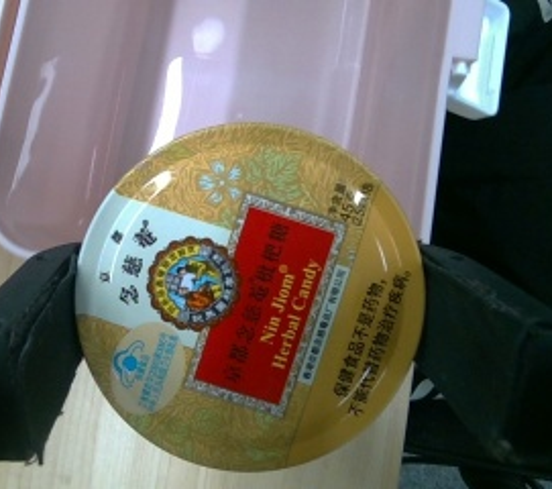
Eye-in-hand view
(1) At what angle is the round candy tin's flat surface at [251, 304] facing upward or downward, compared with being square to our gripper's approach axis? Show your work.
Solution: Normal (right, down, forward): [0.14, 0.08, -0.99]
Fingers: [-0.17, -0.30, 0.94]
Result: Upward by 13 deg
